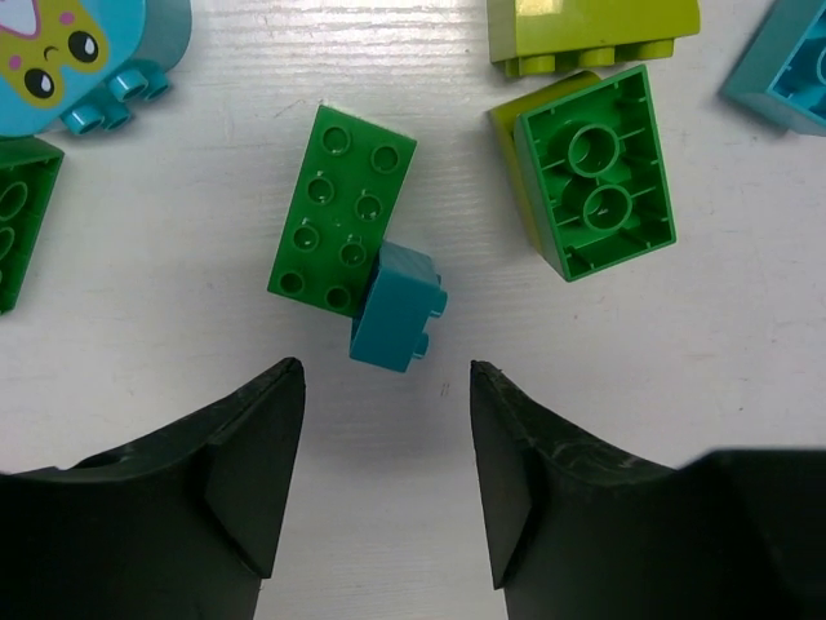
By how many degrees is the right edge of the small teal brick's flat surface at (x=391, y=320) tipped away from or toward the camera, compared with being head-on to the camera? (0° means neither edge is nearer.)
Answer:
away from the camera by 3°
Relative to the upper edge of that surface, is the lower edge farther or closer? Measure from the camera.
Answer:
farther
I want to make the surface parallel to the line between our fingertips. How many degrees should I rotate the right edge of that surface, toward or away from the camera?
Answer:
turn it toward the camera by 5°
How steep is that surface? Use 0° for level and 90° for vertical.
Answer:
2°
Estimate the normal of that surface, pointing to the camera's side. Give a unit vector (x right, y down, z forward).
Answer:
x=0.09, y=0.40, z=-0.91
